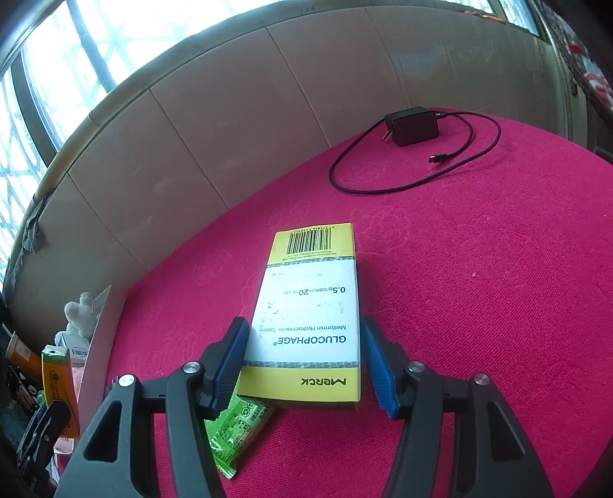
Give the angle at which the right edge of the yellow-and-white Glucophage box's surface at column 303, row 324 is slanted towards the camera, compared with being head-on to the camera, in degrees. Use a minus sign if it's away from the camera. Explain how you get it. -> Normal (right, down, forward): x=-0.22, y=-0.71, z=-0.66
Result: 15
